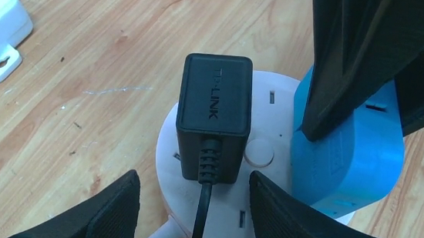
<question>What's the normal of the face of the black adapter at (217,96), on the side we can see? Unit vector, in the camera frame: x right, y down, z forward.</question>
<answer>[0.02, -0.49, -0.87]</answer>
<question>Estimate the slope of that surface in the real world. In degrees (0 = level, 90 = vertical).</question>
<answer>1°</answer>
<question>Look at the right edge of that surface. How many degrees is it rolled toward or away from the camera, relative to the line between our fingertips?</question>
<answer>Toward by 1°</answer>
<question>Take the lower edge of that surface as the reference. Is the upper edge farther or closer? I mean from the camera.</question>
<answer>Farther</answer>
